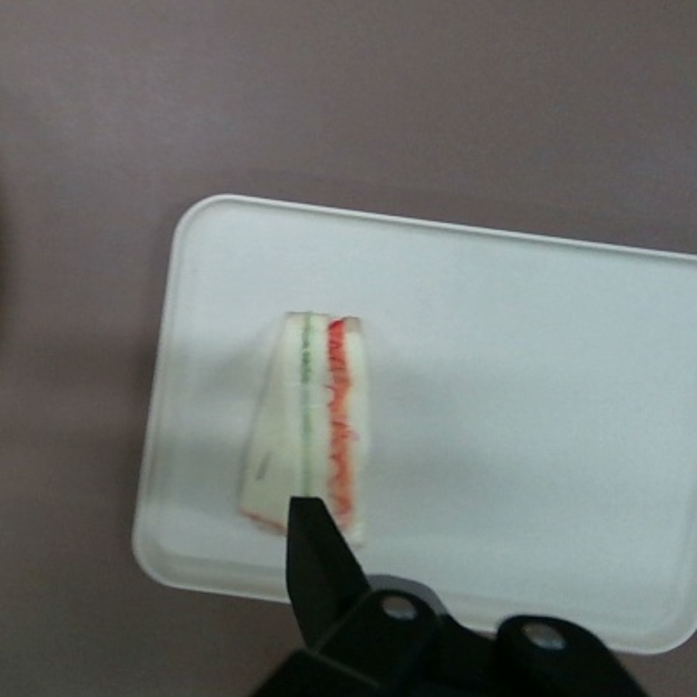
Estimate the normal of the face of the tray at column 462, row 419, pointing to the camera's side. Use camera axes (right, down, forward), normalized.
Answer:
(0.25, 0.19, -0.95)
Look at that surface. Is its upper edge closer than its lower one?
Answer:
Yes.
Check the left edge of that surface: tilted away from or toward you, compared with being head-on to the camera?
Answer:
Toward.
